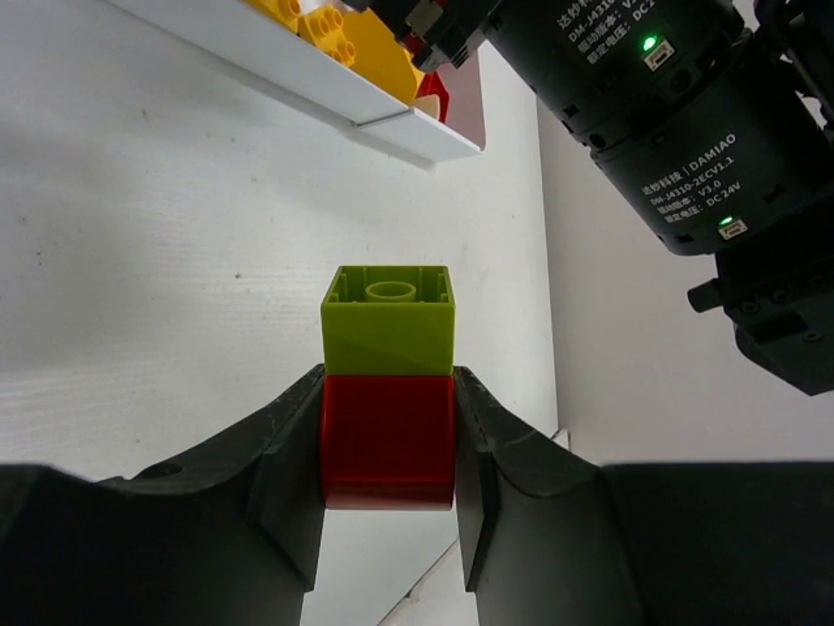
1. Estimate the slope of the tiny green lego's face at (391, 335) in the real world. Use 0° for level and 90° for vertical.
64°
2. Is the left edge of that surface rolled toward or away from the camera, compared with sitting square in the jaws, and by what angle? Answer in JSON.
{"direction": "toward", "degrees": 2}
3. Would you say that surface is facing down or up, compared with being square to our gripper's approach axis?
up
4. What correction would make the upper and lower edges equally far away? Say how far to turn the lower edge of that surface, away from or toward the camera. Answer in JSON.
{"turn": "toward", "degrees": 21}
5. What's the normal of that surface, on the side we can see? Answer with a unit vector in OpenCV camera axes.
x=0.02, y=0.32, z=-0.95
